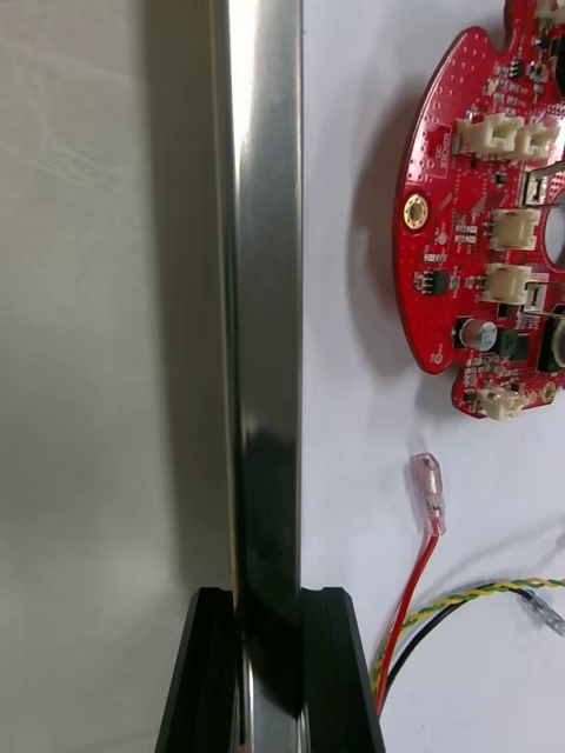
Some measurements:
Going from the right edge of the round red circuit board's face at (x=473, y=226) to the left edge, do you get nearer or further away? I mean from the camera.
Nearer
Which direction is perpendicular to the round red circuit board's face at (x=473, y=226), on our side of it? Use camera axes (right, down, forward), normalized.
[0.31, 0.24, -0.92]
